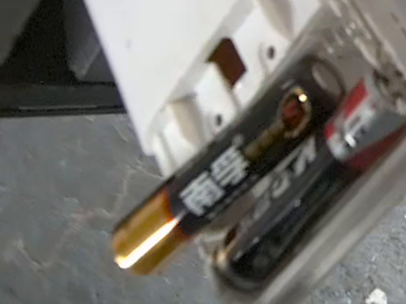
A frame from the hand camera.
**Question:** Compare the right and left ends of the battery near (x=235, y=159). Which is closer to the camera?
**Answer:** The right end.

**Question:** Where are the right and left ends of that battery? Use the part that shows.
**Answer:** (x=334, y=72) and (x=116, y=263)

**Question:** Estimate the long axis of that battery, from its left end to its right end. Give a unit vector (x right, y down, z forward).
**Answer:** [0.65, -0.57, -0.50]

